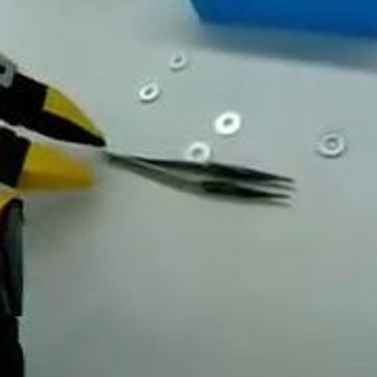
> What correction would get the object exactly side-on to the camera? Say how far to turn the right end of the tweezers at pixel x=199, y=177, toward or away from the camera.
turn it 28° away from the camera
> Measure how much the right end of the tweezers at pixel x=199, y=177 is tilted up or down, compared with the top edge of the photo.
10° down
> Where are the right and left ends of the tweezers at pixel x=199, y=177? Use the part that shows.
x=293, y=190 and x=106, y=158
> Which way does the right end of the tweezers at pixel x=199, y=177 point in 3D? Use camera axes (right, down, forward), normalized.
(0.87, 0.16, -0.47)
